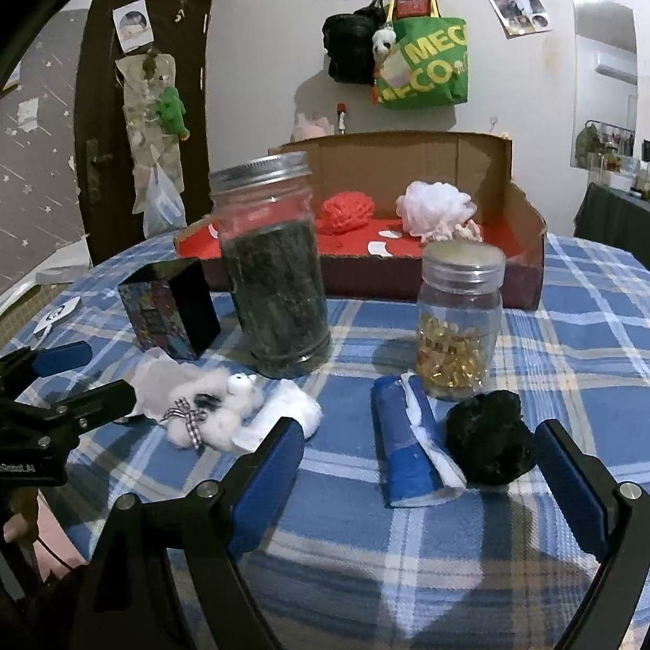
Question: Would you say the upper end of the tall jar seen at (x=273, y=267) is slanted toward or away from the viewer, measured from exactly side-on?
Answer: Toward the viewer.

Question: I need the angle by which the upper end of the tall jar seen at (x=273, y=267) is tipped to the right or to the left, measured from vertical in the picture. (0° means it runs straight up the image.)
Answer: 11 deg to the left.

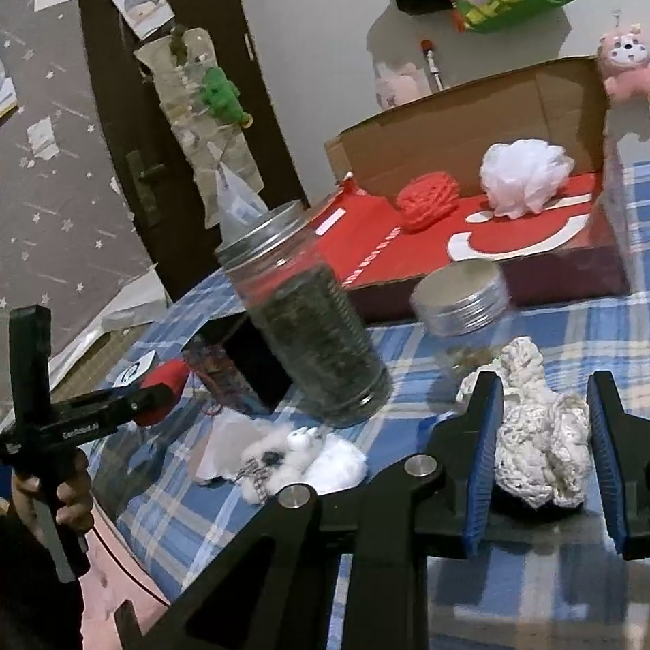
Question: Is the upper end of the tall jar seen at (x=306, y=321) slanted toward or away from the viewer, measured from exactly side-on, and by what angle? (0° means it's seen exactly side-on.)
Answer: 24 deg toward the viewer.

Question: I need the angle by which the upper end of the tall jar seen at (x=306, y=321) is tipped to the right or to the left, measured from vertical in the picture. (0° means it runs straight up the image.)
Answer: 29 deg to the left.

